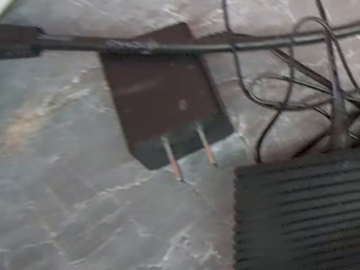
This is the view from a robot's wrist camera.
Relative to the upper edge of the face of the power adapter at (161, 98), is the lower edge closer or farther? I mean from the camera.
Closer.
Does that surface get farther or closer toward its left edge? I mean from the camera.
Farther.
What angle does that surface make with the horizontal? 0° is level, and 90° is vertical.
1 degree.
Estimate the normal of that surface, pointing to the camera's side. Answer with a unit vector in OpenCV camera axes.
[-0.32, -0.38, -0.87]
